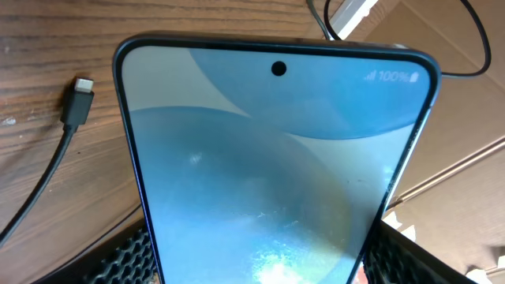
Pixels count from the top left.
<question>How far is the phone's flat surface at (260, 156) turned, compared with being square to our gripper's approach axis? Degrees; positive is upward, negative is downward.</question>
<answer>-2</answer>
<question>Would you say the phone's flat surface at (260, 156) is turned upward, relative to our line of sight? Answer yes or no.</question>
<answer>No.</answer>
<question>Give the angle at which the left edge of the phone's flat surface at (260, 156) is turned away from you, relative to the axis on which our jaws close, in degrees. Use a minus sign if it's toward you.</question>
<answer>1</answer>
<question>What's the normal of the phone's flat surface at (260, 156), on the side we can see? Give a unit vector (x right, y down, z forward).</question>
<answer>x=-0.02, y=0.47, z=-0.88</answer>
